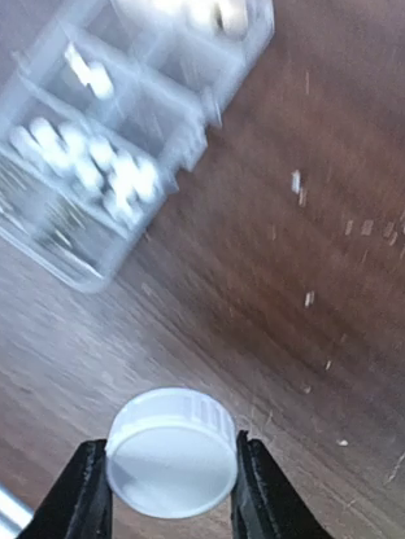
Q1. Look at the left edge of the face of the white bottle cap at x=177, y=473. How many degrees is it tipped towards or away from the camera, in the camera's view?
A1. 0 deg.

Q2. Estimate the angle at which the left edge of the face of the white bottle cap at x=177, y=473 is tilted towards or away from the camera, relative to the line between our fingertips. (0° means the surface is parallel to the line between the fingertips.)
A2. Away by 1 deg.

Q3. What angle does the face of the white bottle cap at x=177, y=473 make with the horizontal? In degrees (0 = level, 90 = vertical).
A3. 6 deg.

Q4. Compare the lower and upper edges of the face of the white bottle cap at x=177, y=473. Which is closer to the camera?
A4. Upper.

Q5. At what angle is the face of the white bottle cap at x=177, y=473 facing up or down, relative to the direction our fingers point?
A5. Up by 20 deg.

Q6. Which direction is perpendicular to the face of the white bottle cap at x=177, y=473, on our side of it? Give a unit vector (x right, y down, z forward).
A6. [0.05, 0.16, -0.98]

